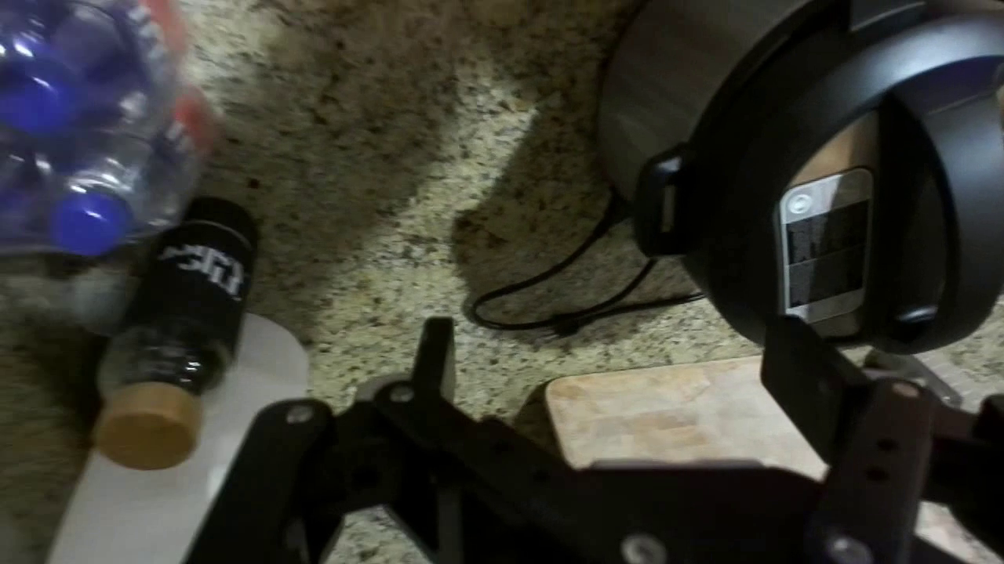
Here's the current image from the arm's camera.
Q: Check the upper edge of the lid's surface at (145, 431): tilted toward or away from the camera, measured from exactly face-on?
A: toward
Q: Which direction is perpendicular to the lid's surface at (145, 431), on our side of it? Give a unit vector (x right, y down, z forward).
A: x=0.12, y=0.53, z=-0.84
